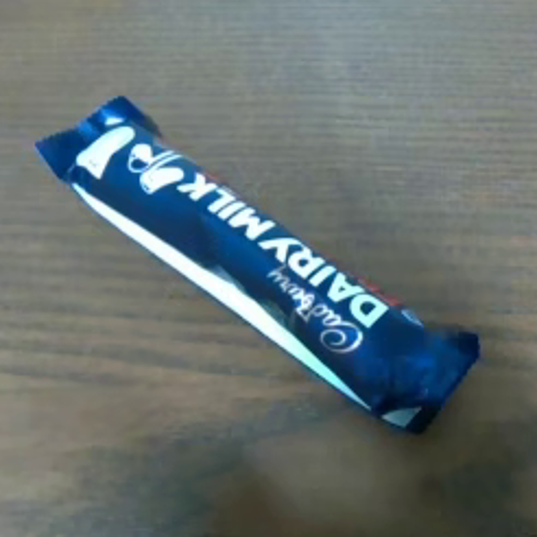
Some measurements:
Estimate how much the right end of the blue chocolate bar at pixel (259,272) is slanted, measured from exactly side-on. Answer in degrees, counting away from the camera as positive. -28
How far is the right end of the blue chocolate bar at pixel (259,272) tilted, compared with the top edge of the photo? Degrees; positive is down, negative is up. 36
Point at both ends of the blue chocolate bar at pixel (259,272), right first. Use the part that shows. (442,406) and (53,121)
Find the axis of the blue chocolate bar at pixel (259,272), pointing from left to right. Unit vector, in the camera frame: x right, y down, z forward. x=0.74, y=0.54, z=-0.41
